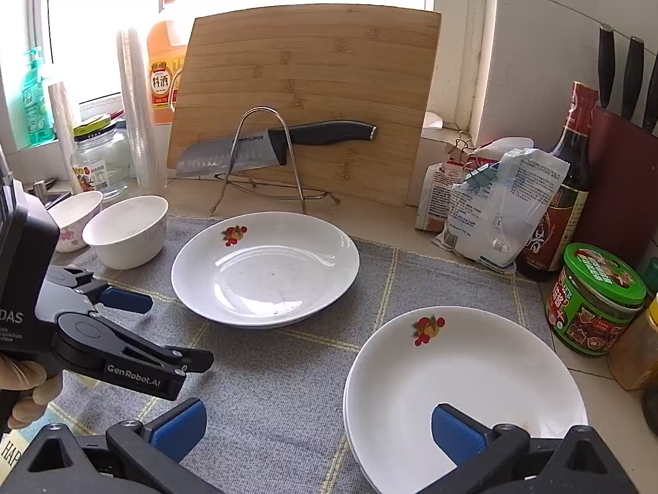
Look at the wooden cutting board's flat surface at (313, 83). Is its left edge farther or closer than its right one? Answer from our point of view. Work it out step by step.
Normal (right, down, forward): [-0.33, 0.15, -0.93]
Result: Farther.
